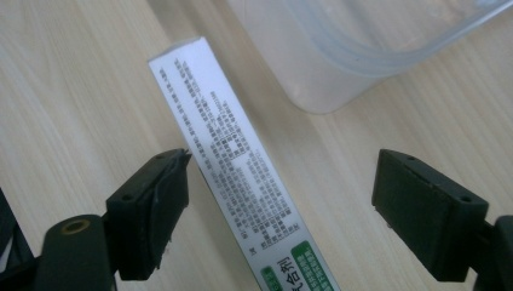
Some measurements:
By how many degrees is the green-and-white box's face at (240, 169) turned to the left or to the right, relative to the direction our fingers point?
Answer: To the right by 3°
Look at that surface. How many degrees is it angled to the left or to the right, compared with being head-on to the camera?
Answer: 0°
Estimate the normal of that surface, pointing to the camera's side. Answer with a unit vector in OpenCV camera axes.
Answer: (0.06, -0.12, -0.99)
